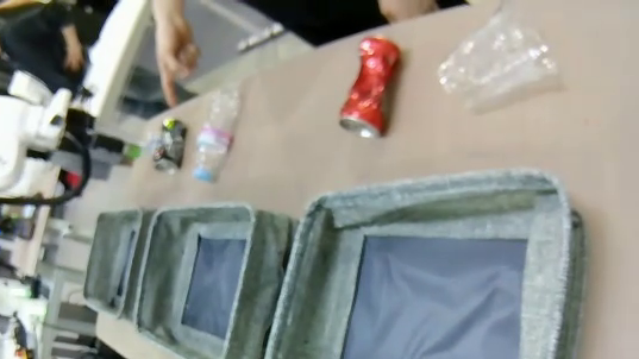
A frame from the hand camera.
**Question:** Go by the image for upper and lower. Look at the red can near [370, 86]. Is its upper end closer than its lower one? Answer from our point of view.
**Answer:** no

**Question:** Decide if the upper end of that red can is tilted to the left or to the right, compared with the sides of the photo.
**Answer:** to the right

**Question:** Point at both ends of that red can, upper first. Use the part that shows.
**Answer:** [384, 38] and [356, 134]

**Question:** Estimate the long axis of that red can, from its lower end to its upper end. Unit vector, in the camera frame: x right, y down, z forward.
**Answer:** x=0.30, y=-0.94, z=0.16

